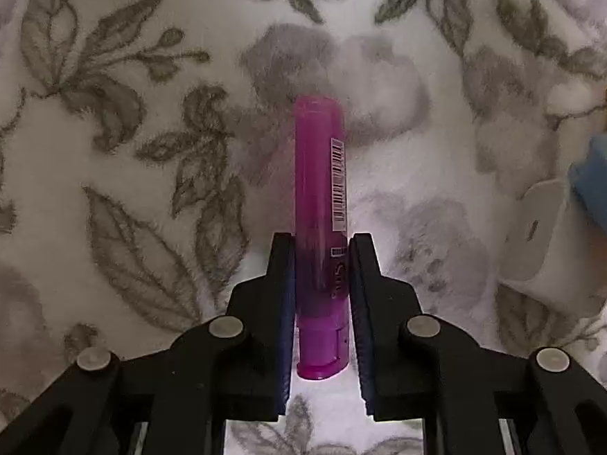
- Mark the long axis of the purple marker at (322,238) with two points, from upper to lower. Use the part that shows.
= (320,96) and (325,379)
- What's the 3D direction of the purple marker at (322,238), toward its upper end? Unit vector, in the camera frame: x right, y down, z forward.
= x=-0.02, y=-1.00, z=-0.05
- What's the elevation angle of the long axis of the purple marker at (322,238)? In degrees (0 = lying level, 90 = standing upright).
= 3 degrees.
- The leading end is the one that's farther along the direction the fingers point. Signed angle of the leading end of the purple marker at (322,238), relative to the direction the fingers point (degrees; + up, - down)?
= 66
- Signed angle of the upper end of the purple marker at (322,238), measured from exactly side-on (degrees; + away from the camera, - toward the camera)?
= -5
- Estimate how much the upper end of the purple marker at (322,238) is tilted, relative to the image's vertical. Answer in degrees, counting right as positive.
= -1
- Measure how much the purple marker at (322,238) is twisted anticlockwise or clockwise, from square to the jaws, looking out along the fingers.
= Anticlockwise by 1 degree.
